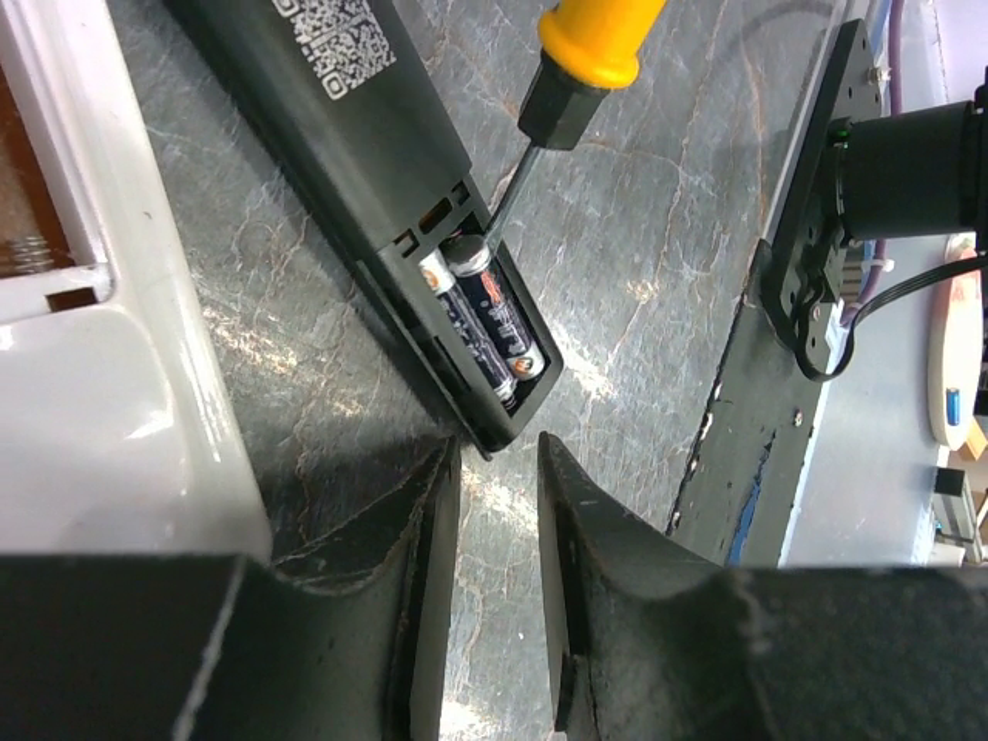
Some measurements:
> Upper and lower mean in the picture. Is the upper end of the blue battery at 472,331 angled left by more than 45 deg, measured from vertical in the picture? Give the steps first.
Ends: upper 426,256; lower 516,405
Result: no
